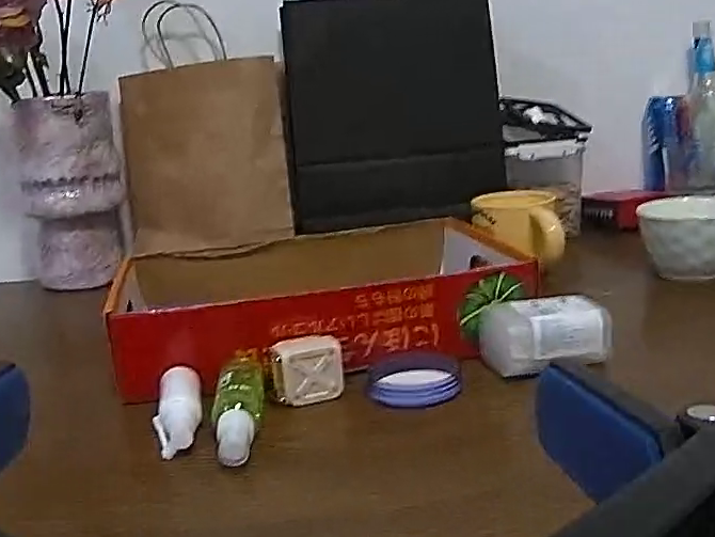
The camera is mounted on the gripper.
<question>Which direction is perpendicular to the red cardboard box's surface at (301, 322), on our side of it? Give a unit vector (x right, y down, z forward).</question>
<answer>[0.21, 0.23, -0.95]</answer>
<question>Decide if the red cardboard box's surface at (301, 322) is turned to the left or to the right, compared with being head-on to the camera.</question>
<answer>To the right</answer>
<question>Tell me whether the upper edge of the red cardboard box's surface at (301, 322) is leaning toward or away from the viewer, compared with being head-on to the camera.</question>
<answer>Toward the viewer</answer>
